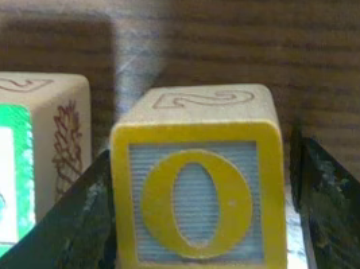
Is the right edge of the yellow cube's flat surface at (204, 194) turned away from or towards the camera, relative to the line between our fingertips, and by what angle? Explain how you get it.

Normal (right, down, forward): (-0.08, 0.22, -0.97)
Line between the fingertips: (1.00, 0.01, -0.04)
Result: 2° towards the camera.

